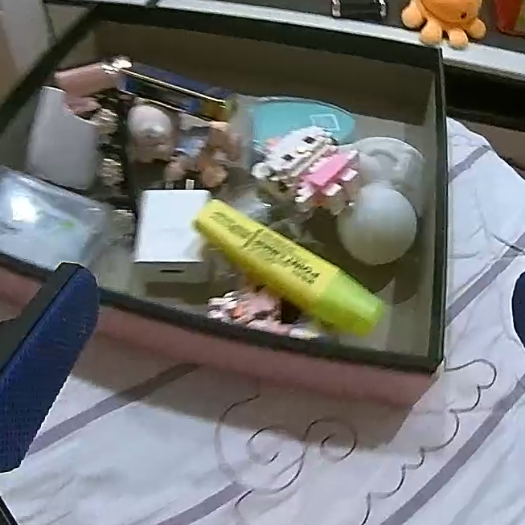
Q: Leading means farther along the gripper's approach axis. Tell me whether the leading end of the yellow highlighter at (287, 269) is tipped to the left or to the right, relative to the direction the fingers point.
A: left
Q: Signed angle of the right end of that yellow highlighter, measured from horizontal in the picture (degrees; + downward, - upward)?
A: 33
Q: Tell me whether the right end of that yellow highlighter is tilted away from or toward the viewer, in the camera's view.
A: toward
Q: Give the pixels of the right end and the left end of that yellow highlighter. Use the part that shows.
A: (376, 324) and (199, 211)
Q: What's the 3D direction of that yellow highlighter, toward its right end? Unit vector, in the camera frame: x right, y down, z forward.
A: x=0.80, y=0.54, z=-0.26
